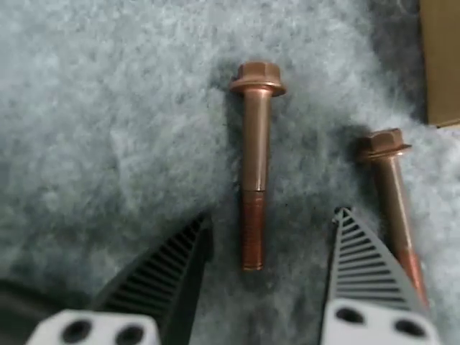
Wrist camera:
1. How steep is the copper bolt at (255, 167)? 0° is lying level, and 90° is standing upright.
4°
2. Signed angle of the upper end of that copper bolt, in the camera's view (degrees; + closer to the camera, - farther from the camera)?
-4
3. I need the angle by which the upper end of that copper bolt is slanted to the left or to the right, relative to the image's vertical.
3° right
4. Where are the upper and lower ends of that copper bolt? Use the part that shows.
(260, 62) and (250, 270)
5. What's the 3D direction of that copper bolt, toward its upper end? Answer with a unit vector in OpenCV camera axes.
x=0.05, y=-1.00, z=0.04
